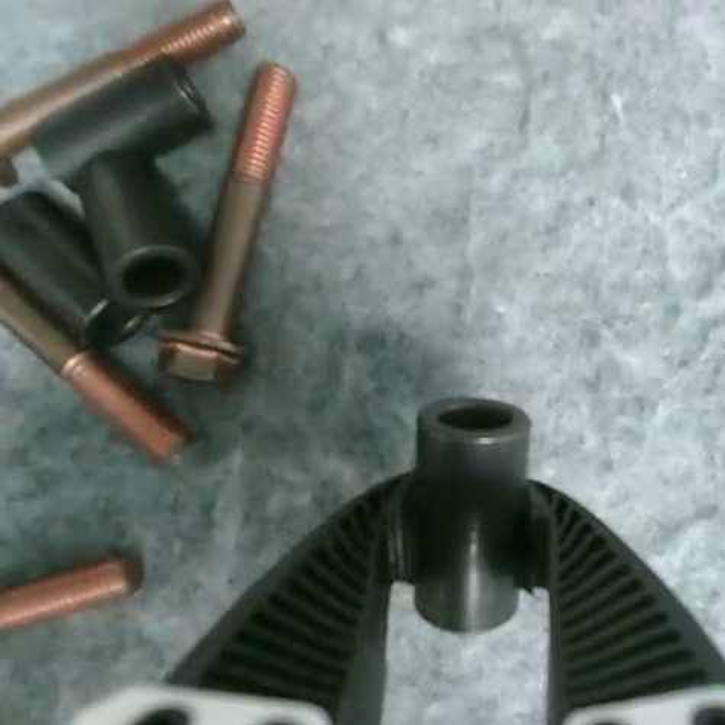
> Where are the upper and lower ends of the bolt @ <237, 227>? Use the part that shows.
<278, 65> and <197, 381>
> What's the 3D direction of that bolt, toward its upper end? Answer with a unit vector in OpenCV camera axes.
x=0.20, y=-0.97, z=0.15
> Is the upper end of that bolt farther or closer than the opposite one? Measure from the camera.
Farther.
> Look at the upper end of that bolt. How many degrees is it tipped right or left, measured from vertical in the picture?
Right by 14 deg.
